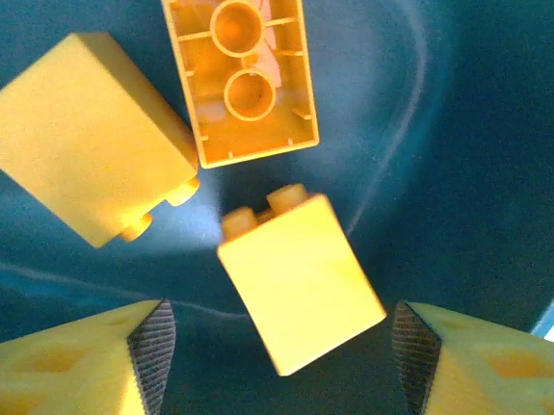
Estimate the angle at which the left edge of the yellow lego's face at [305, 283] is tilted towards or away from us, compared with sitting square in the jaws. towards by 7°
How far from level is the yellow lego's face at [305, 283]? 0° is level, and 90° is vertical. 16°
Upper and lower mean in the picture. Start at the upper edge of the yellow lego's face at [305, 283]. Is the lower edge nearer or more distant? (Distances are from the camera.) more distant
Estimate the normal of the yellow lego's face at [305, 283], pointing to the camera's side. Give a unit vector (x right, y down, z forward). [0.09, 0.15, -0.98]
